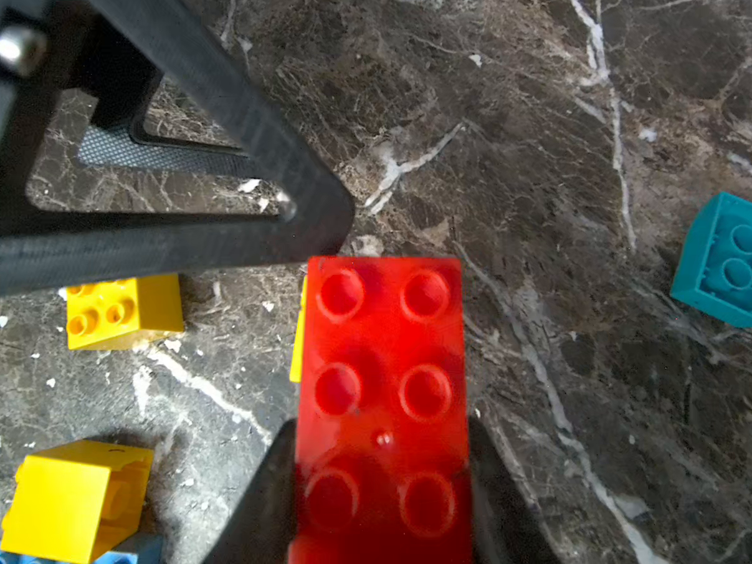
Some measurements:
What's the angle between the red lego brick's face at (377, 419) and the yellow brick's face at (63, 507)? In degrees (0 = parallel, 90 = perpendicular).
3 degrees

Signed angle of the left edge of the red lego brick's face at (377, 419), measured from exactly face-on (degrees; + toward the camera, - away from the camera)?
-2

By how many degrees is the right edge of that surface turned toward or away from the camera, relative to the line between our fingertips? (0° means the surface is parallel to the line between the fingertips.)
toward by 2 degrees

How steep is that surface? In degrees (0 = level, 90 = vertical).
4 degrees

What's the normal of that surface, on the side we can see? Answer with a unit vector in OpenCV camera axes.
(-0.04, -0.18, -0.98)

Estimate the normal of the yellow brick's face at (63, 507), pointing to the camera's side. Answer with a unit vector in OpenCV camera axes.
(-0.06, -0.13, -0.99)

